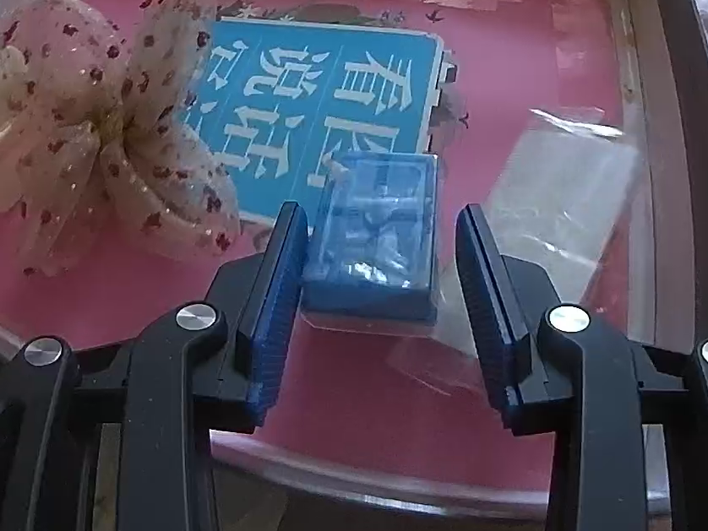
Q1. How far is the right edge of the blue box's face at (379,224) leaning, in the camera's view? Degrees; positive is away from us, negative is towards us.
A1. -1

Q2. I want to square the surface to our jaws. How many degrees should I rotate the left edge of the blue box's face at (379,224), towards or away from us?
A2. Turn it 1° towards us

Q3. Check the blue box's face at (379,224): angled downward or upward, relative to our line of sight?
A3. Up

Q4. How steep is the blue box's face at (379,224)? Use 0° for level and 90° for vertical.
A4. 14°

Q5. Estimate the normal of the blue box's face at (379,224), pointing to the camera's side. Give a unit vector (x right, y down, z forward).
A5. [-0.04, -0.54, -0.84]

